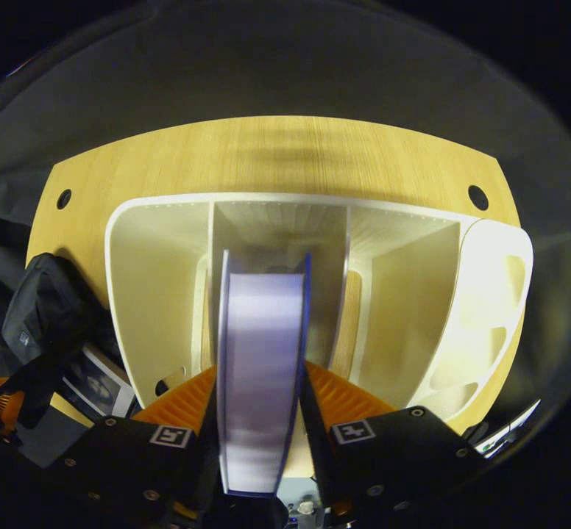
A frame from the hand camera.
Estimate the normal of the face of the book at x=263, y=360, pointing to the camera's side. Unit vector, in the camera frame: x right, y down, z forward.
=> [0.10, -0.24, -0.96]
